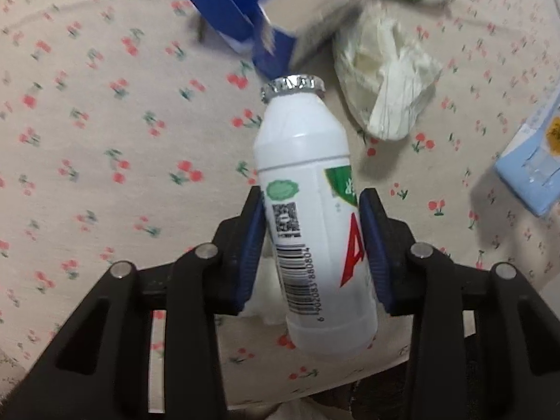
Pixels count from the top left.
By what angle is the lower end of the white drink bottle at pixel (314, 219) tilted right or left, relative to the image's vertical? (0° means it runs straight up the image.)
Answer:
Right by 10 degrees
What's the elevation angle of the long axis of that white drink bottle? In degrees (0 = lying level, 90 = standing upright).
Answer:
4 degrees
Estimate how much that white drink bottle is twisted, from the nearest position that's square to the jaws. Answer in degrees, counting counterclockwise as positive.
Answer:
11
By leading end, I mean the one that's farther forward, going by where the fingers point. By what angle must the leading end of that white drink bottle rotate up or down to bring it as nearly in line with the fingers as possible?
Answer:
Turn it down by 65 degrees
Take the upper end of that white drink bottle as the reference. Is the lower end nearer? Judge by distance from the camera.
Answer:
No
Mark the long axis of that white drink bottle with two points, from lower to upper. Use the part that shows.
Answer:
(340, 359) and (291, 75)
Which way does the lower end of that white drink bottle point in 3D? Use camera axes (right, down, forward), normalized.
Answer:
x=0.16, y=0.98, z=0.10
